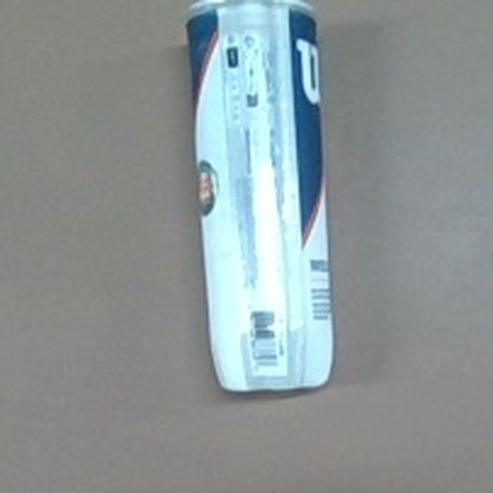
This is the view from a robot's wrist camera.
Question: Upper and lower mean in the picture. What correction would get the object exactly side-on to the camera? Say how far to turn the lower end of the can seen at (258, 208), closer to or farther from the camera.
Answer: Turn it 7° farther from the camera.

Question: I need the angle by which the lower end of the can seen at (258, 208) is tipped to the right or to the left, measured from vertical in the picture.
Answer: 5° to the right.

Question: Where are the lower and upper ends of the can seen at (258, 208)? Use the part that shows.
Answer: (272, 389) and (241, 0)

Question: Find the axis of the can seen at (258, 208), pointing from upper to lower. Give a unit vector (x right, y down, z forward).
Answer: [0.07, 0.99, -0.08]

